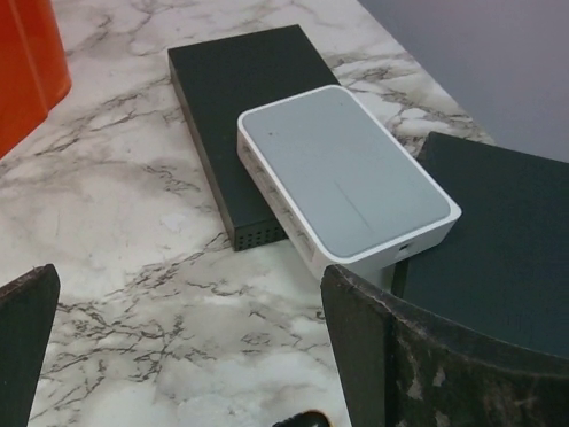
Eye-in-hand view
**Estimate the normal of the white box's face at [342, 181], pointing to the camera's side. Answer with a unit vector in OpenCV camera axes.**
x=0.09, y=-0.57, z=-0.81

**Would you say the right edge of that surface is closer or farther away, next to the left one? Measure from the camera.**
farther away

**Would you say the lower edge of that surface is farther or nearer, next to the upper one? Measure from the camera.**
nearer

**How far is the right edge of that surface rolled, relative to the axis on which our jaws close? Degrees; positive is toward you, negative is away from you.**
2

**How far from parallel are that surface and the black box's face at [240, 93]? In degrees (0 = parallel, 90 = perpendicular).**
1 degree

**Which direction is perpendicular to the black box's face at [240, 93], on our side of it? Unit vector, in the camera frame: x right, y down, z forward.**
x=0.10, y=-0.57, z=-0.82

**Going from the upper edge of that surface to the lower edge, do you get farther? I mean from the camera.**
no

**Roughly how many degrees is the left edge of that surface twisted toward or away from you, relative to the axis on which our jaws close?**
1 degree away

